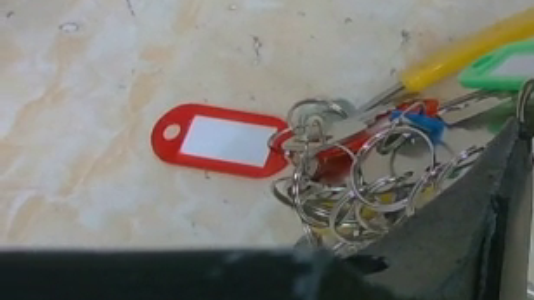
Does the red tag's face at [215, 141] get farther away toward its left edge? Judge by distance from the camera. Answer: yes
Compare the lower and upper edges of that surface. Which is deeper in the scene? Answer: the upper edge
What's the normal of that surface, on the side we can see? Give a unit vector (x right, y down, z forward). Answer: (-0.28, -0.34, -0.90)
